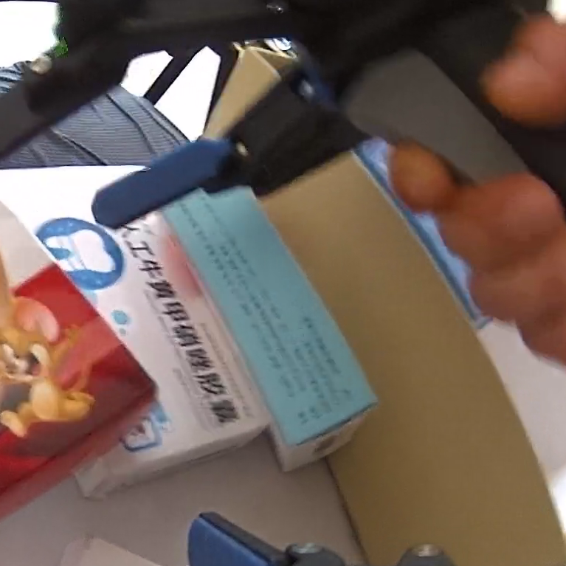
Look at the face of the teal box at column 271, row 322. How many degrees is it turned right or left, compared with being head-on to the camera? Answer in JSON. {"direction": "left", "degrees": 1}
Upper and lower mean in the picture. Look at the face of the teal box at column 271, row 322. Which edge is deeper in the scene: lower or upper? Upper.
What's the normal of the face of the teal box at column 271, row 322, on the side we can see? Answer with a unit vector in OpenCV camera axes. (-0.01, -0.44, -0.90)
